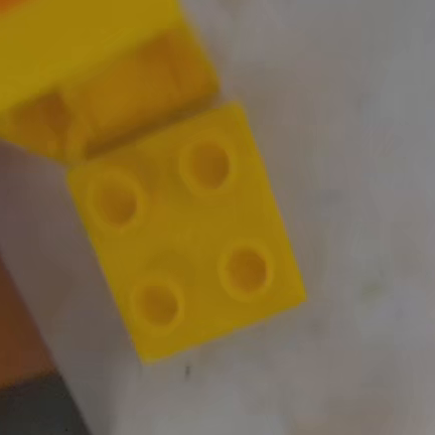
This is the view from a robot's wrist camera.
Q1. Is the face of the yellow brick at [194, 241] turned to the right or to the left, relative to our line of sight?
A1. To the left.

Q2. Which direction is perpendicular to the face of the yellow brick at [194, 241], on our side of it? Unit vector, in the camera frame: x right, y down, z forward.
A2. [-0.13, -0.02, -0.99]

